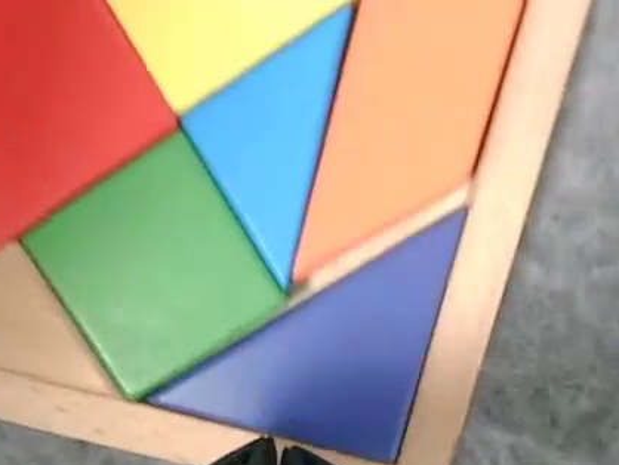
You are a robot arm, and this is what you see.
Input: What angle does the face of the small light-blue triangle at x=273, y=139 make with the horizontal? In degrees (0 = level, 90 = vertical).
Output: 6 deg
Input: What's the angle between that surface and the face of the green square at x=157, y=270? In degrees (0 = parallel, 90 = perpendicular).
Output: 1 deg
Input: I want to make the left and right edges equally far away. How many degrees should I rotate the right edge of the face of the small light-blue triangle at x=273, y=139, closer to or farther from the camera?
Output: Turn it farther from the camera by 11 deg
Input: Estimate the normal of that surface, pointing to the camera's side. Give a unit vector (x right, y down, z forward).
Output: (-0.13, -0.02, -0.99)
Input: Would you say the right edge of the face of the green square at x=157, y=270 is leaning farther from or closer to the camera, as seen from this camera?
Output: Closer to the camera
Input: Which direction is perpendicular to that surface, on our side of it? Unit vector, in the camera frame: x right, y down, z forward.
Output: (-0.11, -0.02, -0.99)
